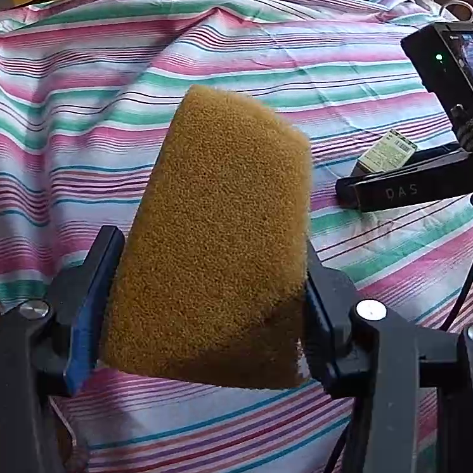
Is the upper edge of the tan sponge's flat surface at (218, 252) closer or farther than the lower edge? Farther
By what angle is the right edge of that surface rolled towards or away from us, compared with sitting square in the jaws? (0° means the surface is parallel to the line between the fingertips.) 5° away from us
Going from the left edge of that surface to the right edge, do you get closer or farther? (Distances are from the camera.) Farther
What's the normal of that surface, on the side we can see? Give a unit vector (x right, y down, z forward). x=0.18, y=-0.29, z=-0.94
